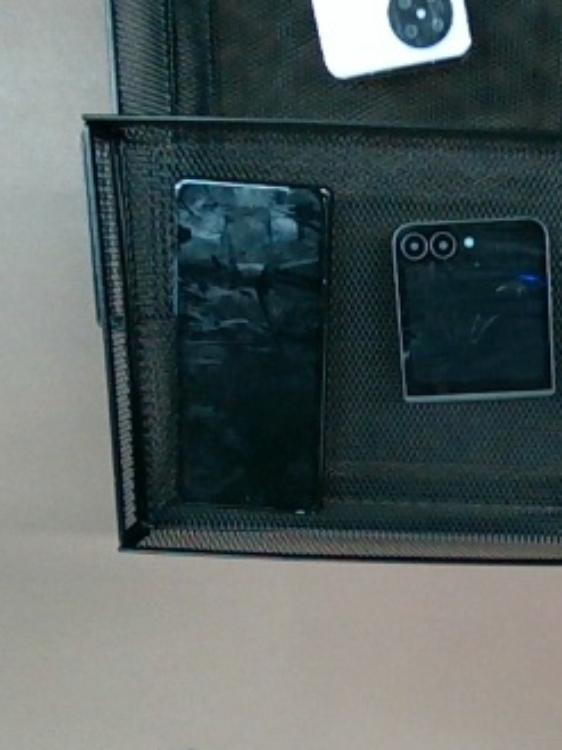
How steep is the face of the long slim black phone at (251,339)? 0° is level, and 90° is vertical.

3°

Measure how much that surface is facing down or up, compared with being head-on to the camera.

6° down

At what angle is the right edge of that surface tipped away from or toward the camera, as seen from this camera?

19° toward

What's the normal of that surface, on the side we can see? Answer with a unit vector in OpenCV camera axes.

(-0.29, 0.14, -0.95)

